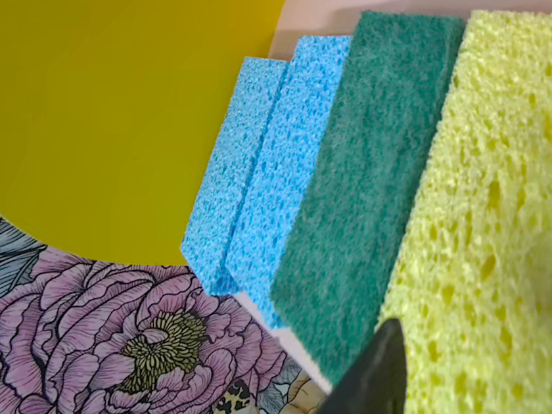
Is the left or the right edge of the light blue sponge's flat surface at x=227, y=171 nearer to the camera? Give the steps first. Normal (right, down, forward): x=-0.92, y=-0.16, z=-0.37
Result: Right
